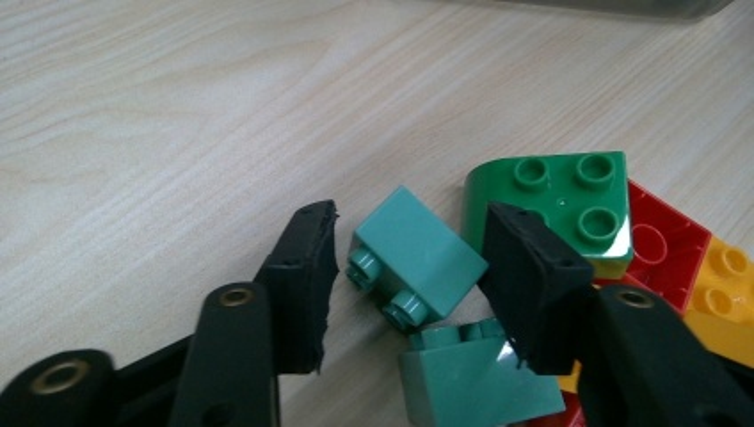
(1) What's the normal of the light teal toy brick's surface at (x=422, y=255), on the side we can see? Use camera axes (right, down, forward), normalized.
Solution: (0.11, -0.33, -0.94)
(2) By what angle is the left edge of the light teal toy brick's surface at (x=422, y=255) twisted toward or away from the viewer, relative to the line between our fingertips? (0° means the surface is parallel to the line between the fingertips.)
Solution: 7 degrees toward
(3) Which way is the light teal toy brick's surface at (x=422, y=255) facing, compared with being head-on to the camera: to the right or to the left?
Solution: right
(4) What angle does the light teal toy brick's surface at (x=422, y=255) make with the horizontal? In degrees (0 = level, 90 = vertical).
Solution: 1 degree
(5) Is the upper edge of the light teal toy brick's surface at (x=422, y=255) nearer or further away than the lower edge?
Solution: further away
